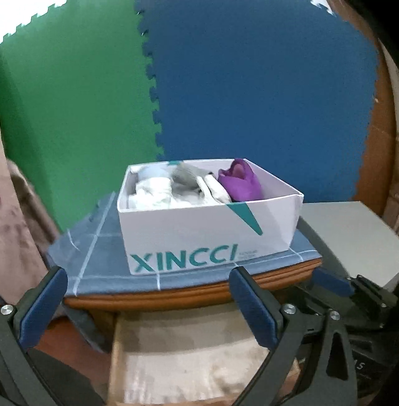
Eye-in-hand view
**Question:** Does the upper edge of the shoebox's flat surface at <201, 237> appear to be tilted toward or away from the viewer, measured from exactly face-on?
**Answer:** Toward.

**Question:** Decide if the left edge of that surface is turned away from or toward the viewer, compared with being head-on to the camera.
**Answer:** Toward.

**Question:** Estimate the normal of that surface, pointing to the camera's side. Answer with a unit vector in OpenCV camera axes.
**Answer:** [0.23, 0.45, -0.86]

